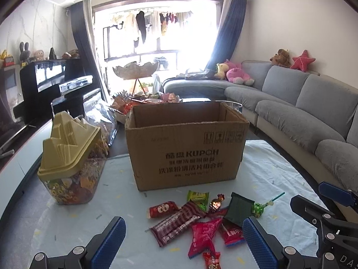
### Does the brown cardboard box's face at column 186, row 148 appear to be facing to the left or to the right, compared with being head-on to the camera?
Right.

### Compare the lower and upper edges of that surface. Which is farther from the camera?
Lower.

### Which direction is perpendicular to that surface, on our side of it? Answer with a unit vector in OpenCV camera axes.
[0.15, 0.45, -0.88]

